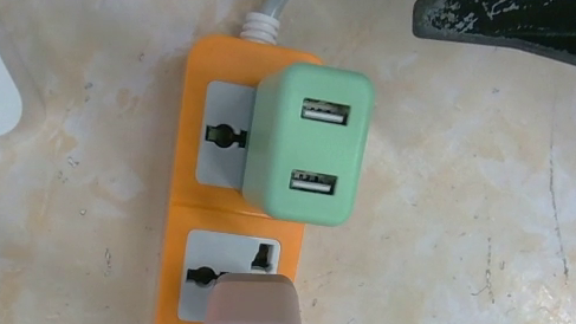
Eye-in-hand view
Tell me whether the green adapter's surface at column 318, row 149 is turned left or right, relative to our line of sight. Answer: right
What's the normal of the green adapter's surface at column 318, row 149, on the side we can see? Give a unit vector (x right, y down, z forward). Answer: x=0.22, y=0.03, z=-0.97
